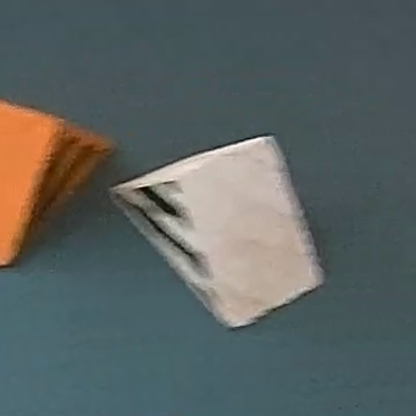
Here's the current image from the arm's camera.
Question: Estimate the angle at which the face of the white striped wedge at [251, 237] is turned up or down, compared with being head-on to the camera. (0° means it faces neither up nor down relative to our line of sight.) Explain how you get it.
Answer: Normal (right, down, forward): [0.45, -0.06, -0.89]
Result: 1 degree up

